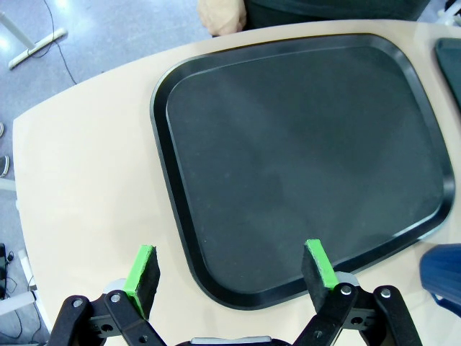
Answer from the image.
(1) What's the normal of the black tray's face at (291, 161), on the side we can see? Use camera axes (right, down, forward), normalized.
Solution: (0.04, -0.16, -0.99)
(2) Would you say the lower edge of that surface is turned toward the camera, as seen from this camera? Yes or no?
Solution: Yes
